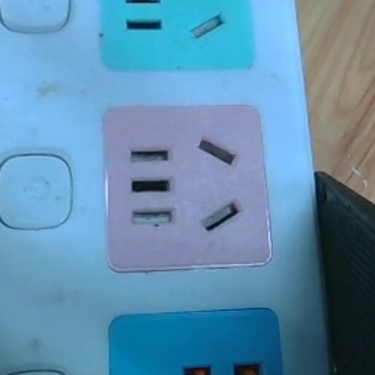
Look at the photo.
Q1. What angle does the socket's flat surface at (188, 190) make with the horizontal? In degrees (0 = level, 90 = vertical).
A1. 2 degrees

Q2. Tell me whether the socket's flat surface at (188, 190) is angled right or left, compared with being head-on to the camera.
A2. right

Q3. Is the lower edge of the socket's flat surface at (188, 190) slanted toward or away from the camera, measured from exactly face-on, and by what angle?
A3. 8 degrees toward

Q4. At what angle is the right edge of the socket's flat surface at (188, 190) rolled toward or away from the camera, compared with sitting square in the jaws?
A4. 5 degrees away

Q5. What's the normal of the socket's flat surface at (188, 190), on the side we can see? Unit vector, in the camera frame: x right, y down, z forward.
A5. x=0.16, y=-0.15, z=-0.98

